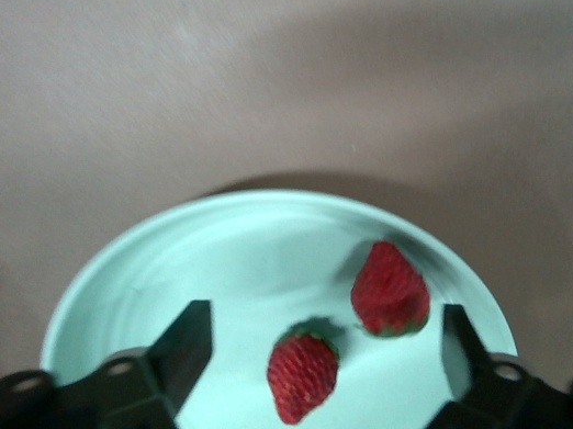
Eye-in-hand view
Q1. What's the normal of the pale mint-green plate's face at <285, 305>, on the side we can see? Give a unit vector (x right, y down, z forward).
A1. x=-0.14, y=0.38, z=-0.92

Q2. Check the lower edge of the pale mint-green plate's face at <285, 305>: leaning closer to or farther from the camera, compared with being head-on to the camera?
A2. Farther

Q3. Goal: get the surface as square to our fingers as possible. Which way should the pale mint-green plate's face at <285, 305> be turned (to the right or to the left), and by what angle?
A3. 0°

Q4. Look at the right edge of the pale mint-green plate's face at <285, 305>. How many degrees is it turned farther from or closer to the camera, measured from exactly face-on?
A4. Closer by 9°

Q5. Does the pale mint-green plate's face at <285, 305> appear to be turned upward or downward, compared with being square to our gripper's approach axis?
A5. Down

